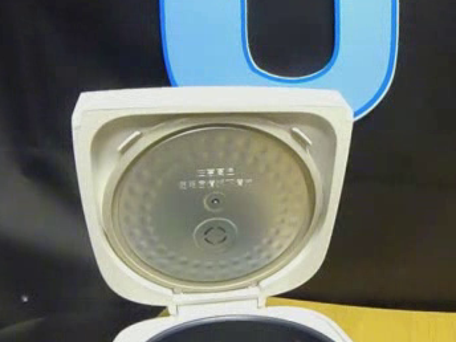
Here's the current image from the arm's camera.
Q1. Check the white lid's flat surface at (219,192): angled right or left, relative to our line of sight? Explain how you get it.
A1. Normal (right, down, forward): x=0.19, y=0.42, z=-0.88
Result: Right

